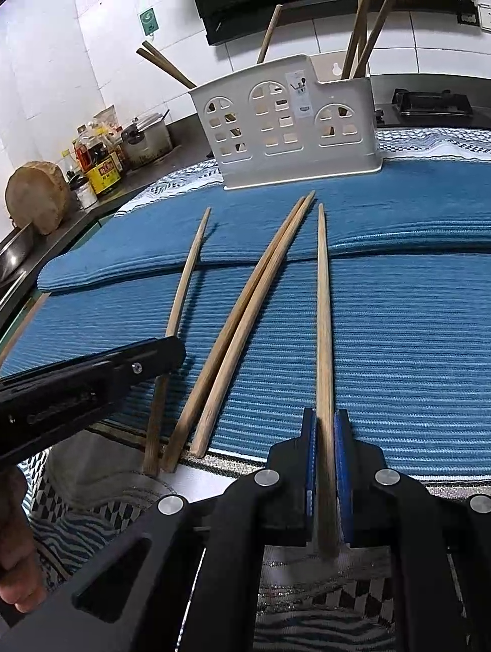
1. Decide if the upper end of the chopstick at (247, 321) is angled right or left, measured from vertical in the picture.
Right
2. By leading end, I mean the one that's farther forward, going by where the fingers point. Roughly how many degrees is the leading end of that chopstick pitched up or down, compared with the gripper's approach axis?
41° up
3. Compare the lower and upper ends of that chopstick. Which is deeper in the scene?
Upper
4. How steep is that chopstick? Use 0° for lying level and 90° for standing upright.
4°
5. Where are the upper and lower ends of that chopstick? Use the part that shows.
(312, 190) and (194, 456)
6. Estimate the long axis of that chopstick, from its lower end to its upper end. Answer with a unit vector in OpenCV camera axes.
x=0.35, y=-0.78, z=0.52
